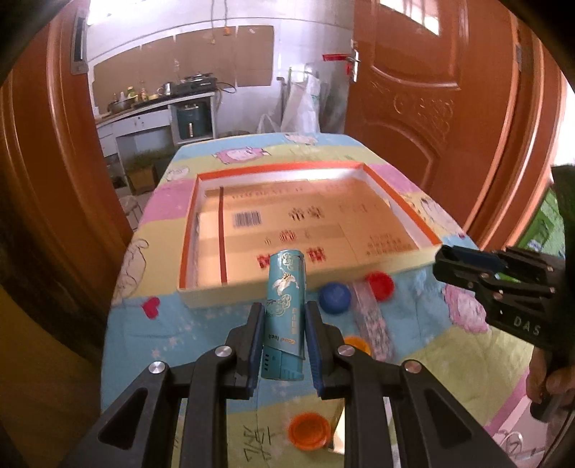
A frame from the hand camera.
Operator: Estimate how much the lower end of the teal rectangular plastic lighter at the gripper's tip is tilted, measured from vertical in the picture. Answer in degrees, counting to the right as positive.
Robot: -3
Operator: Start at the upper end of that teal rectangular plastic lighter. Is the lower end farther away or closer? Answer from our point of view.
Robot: Closer
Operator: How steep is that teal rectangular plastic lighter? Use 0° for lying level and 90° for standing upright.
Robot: 9°
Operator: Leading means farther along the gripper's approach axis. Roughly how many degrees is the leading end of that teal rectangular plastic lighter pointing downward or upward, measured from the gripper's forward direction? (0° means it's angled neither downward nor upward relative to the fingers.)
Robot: Up by 39°
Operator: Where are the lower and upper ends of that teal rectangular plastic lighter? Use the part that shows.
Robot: column 280, row 380 and column 288, row 249
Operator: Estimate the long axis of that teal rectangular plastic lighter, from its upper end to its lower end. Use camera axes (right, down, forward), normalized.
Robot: x=-0.05, y=0.76, z=-0.65
